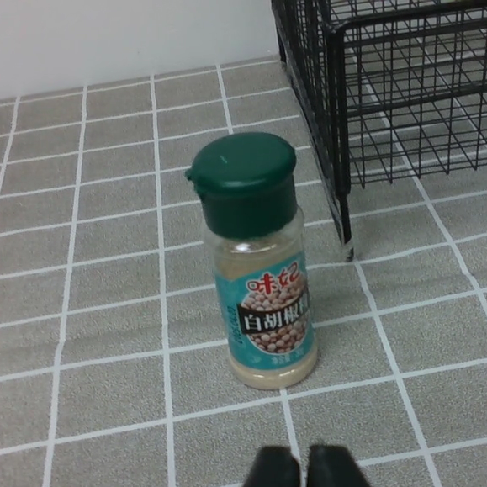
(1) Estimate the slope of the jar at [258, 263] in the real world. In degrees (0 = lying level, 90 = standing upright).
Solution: 88°
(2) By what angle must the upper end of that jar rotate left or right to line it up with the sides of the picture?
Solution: Turn it right by 9°
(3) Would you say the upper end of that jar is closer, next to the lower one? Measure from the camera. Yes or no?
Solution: Yes
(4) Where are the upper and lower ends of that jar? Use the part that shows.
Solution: [238, 133] and [277, 388]
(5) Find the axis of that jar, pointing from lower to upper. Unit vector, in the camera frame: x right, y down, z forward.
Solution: [-0.13, -0.81, -0.57]
